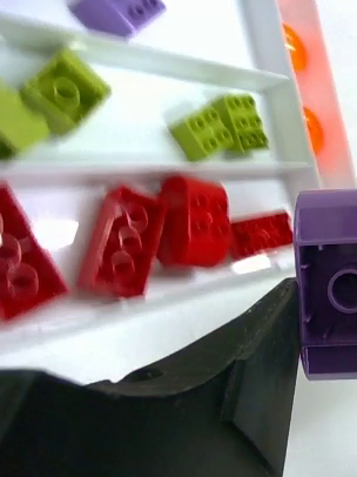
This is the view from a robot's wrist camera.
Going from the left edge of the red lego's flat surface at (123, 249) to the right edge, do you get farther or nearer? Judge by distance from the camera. farther
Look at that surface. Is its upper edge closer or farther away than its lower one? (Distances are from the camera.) farther away
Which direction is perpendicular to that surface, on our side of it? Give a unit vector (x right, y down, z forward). (0.47, -0.22, -0.85)
